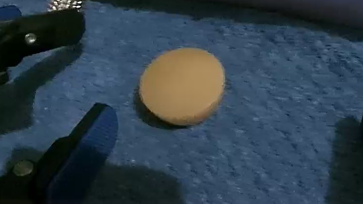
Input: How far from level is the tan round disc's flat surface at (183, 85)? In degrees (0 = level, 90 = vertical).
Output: 2 deg.
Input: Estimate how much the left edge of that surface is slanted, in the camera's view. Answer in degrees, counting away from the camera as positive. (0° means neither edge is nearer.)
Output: 18
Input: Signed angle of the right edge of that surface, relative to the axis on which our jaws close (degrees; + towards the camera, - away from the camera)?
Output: 7
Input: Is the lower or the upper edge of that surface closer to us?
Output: The lower edge.
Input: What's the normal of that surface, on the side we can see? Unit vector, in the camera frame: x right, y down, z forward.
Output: (-0.27, -0.47, -0.84)
